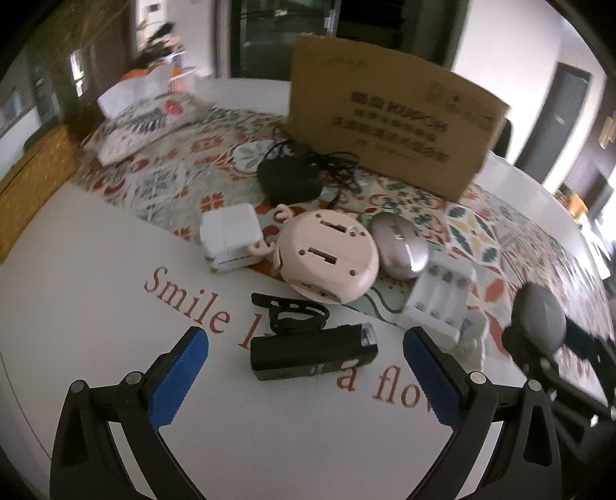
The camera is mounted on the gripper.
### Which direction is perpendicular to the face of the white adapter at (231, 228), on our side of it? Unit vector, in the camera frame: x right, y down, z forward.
[0.10, -0.62, -0.78]

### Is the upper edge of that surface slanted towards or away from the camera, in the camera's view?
away from the camera

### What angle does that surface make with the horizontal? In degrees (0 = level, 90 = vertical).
1 degree

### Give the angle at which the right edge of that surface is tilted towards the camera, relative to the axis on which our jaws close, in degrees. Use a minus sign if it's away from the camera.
-4

